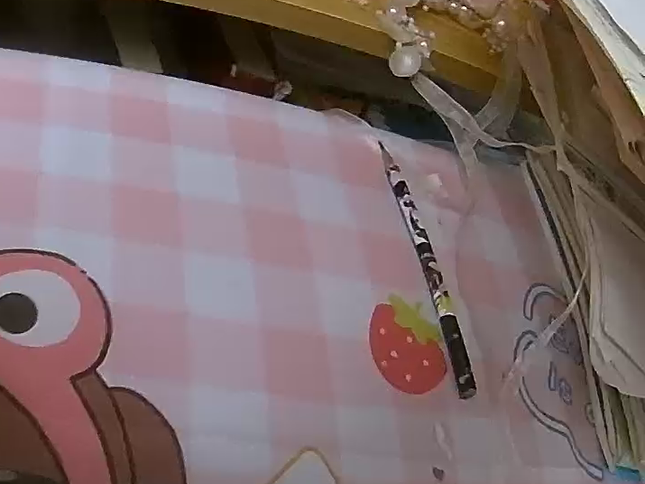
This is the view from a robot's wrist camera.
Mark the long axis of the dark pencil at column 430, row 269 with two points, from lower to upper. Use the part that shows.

column 468, row 398 and column 380, row 143

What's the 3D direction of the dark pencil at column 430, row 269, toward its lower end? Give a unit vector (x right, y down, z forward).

[0.25, 0.79, -0.57]

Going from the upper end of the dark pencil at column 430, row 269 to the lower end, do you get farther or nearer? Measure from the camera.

nearer

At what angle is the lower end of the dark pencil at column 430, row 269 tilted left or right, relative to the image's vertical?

right by 19 deg

